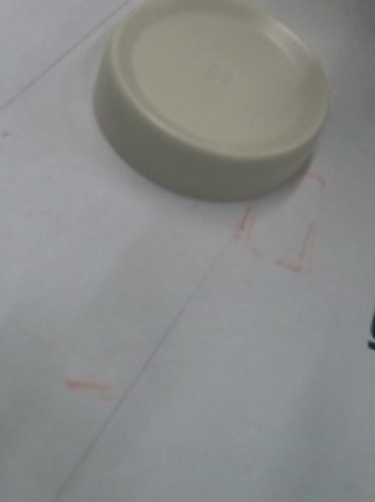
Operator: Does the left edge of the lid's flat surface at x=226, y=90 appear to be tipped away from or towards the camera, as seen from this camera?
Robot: Towards.
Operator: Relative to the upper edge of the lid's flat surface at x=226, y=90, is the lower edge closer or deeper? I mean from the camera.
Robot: Closer.
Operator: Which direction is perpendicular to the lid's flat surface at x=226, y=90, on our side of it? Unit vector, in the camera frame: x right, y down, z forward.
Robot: x=0.29, y=-0.47, z=-0.83
